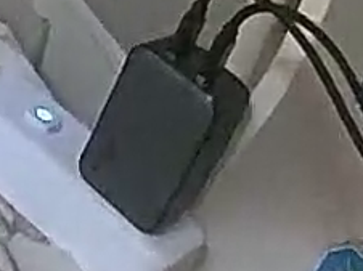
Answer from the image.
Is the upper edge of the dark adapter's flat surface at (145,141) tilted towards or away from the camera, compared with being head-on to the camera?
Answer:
towards
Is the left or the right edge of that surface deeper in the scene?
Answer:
the left edge
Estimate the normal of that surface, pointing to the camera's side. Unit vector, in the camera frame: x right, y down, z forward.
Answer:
[-0.39, 0.24, -0.89]
